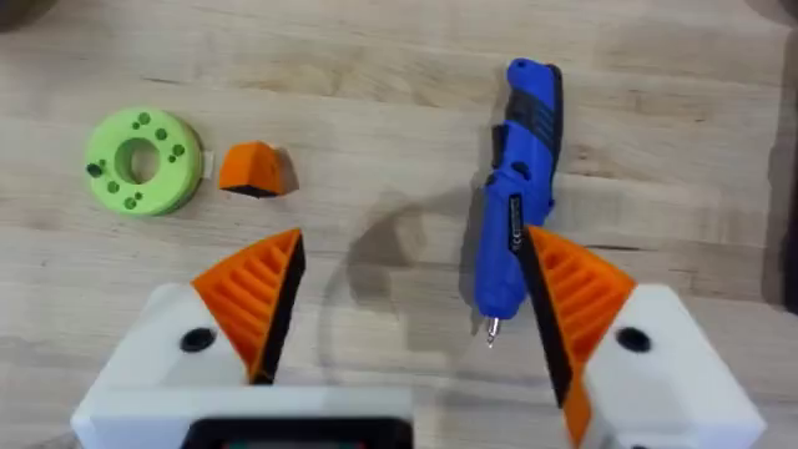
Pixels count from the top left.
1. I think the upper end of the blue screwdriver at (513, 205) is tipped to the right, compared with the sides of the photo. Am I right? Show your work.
Ends: upper (544, 61); lower (483, 344)
Result: Yes.
